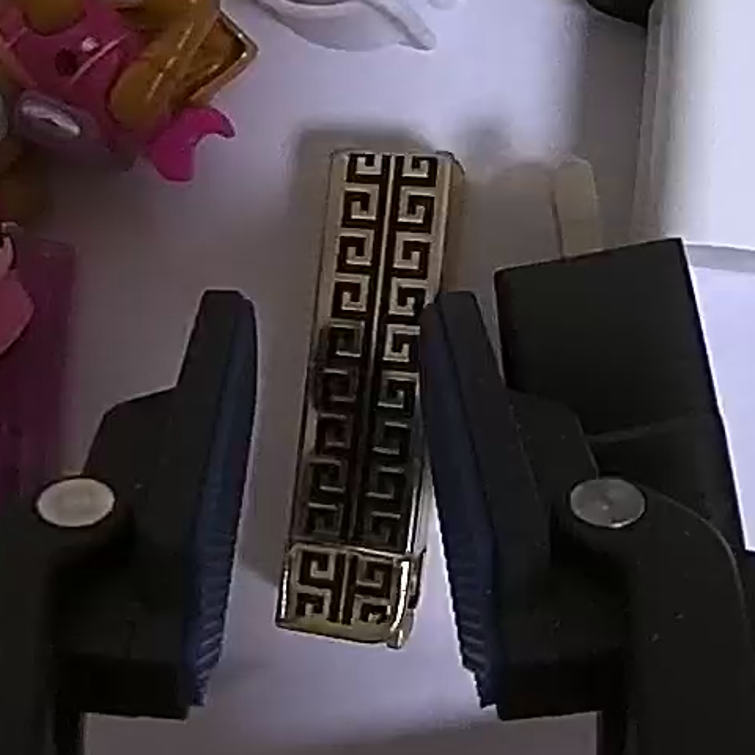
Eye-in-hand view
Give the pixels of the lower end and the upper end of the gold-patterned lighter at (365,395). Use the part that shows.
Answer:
(337,640) and (389,148)
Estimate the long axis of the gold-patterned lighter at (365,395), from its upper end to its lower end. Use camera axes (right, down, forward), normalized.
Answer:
(-0.10, 0.99, 0.03)
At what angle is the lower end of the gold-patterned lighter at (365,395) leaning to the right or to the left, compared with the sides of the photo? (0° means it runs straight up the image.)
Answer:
Left by 6°
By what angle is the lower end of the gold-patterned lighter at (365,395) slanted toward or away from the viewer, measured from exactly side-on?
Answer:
Away by 3°
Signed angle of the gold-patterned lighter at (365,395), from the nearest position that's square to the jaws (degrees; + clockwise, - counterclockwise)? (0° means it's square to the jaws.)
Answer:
7
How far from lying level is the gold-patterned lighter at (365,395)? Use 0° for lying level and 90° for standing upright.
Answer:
0°
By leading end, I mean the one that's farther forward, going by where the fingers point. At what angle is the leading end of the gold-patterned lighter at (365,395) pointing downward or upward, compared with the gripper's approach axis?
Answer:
Up by 59°
